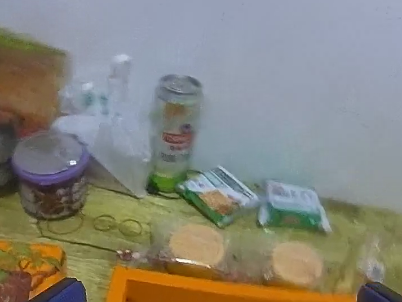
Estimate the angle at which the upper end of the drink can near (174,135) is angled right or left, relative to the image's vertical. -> right by 7 deg
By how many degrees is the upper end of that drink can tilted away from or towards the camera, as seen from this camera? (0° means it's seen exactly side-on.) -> towards by 28 deg
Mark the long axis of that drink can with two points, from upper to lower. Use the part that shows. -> (182,75) and (166,195)
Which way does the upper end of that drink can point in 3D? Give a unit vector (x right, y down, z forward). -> (0.14, -0.87, -0.48)
